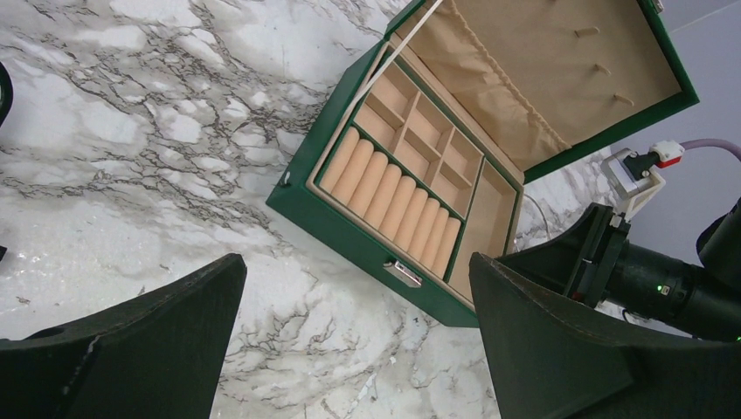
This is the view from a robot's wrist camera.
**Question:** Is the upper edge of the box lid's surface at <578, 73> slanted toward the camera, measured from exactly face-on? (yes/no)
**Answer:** yes

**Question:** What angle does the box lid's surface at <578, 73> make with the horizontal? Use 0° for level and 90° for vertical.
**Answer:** 79 deg

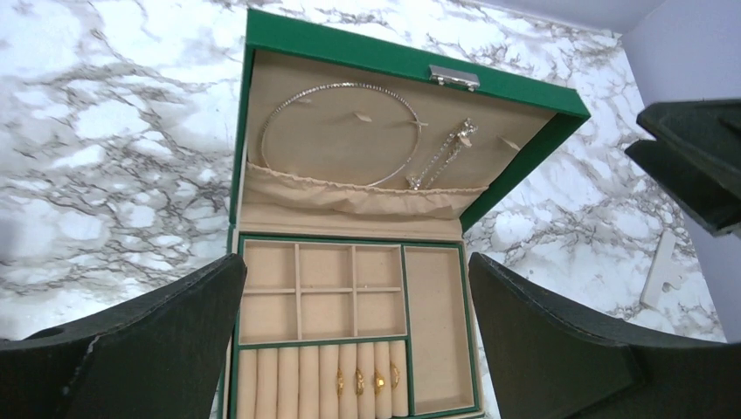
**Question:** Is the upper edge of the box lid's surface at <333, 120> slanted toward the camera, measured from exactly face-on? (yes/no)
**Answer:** yes

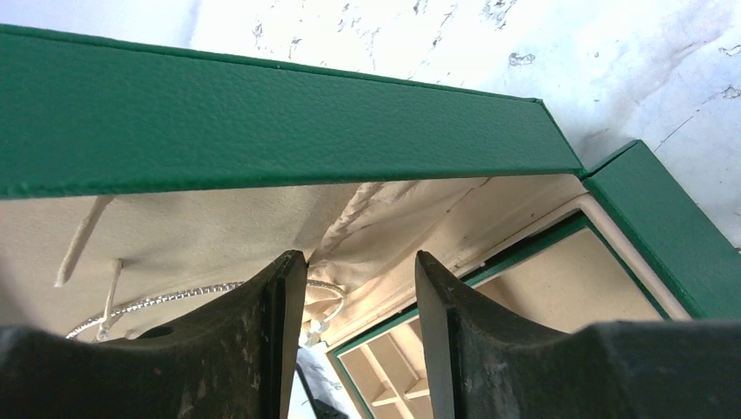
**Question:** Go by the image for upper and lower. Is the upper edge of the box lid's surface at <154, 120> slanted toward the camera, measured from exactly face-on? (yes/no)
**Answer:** no

